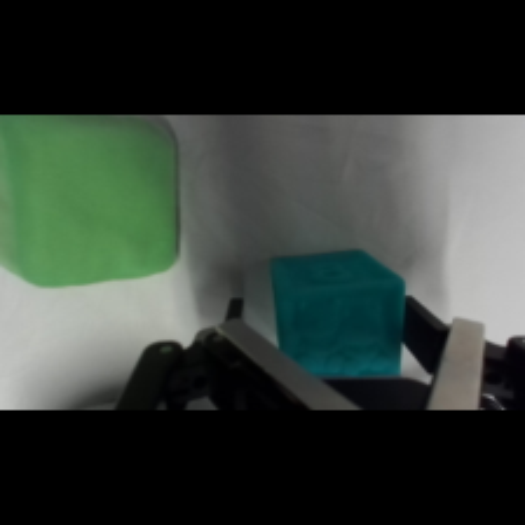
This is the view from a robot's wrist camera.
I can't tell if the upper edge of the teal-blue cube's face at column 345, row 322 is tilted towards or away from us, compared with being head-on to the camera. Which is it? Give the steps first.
Normal (right, down, forward): [0.04, 0.22, -0.98]
Result: towards us

